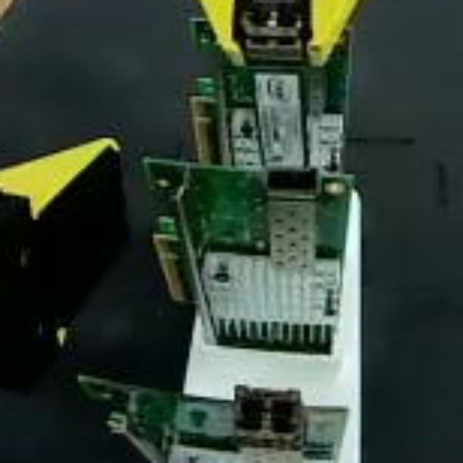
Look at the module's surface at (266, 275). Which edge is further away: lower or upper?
lower
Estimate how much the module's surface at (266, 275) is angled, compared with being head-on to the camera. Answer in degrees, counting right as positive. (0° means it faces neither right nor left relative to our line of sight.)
-8
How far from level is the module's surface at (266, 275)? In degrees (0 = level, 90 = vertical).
88°
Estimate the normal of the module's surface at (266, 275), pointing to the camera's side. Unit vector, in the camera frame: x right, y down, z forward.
[-0.12, 0.81, -0.58]
